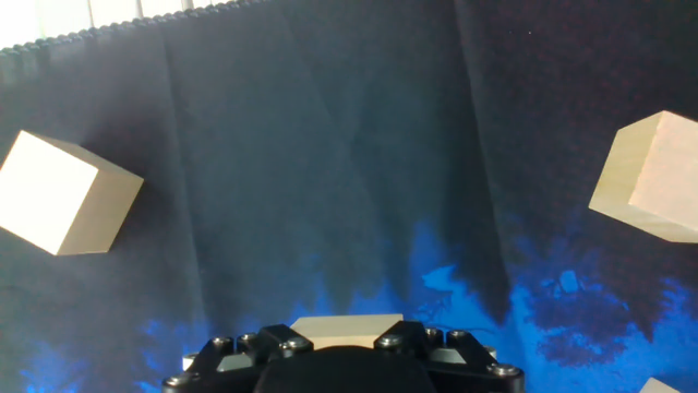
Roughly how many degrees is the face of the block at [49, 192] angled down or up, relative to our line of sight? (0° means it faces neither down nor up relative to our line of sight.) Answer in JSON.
{"direction": "up", "degrees": 6}
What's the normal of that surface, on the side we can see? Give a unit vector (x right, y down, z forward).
(-0.06, -0.07, -1.00)
